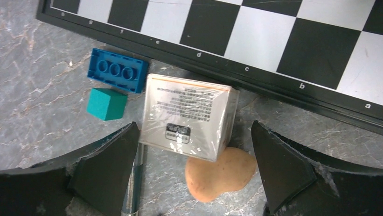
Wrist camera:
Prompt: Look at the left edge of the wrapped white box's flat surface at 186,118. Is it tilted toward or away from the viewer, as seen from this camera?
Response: away

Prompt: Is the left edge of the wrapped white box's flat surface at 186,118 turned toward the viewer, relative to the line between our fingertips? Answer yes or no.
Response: no

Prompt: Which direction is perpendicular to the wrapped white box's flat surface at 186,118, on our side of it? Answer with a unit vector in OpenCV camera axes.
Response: [-0.33, 0.05, -0.94]

